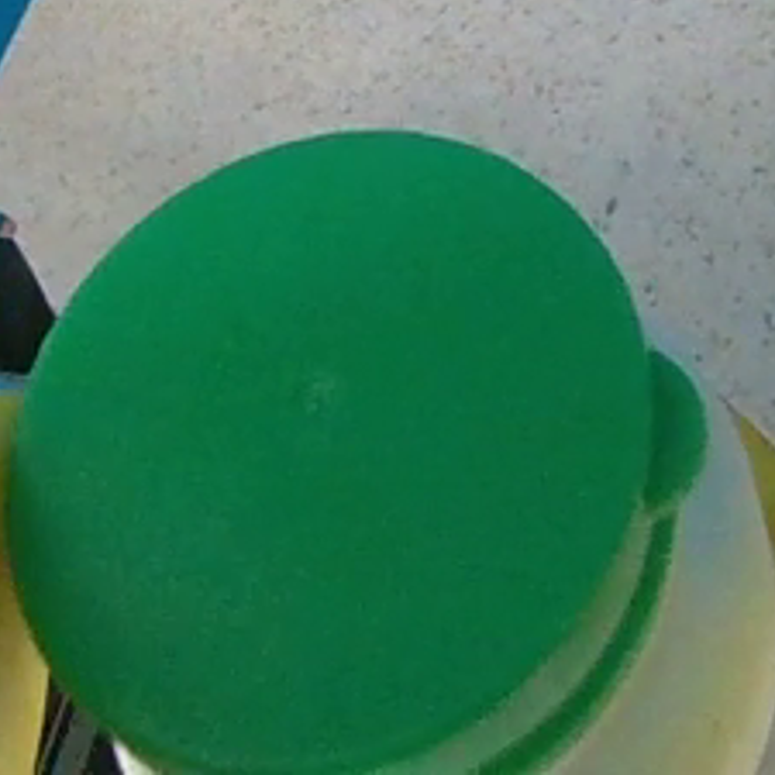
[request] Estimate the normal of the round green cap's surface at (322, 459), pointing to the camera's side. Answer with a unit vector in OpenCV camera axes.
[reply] (-0.24, -0.38, -0.89)
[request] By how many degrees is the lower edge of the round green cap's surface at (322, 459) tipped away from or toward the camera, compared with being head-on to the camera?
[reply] toward the camera by 20°
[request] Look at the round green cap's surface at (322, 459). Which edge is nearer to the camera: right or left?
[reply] the right edge
